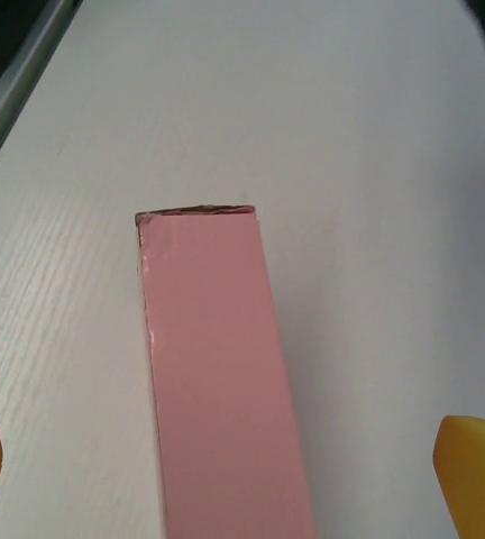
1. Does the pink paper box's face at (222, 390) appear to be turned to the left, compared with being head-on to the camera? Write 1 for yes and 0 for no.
0
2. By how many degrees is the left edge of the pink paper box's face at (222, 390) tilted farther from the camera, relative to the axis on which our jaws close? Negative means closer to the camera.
-9
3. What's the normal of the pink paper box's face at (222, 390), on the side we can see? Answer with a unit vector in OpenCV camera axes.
(0.19, -0.35, -0.92)
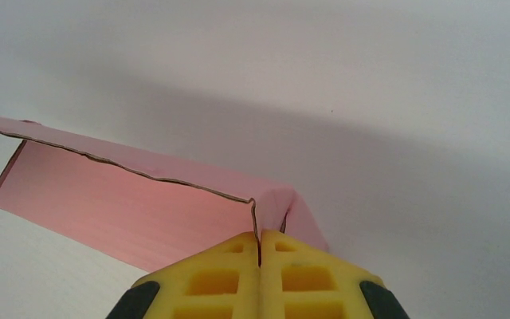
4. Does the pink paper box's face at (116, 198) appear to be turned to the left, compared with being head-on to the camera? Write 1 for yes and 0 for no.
1
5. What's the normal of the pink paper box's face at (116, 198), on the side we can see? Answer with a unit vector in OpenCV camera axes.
(-0.36, -0.08, -0.93)
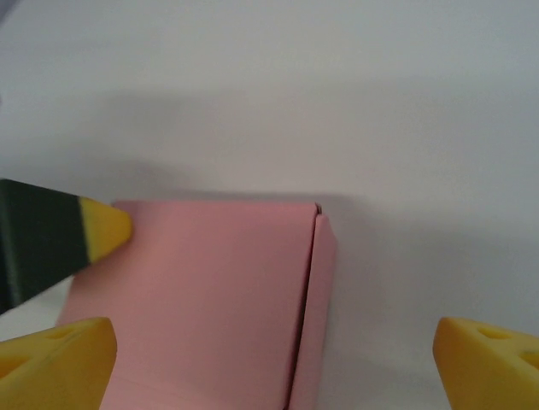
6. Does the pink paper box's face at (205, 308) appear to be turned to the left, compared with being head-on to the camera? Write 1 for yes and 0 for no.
1
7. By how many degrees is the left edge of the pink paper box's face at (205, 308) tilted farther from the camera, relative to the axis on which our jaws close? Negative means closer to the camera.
19
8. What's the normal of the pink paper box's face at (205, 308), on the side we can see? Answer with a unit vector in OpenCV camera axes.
(-0.35, -0.41, -0.84)
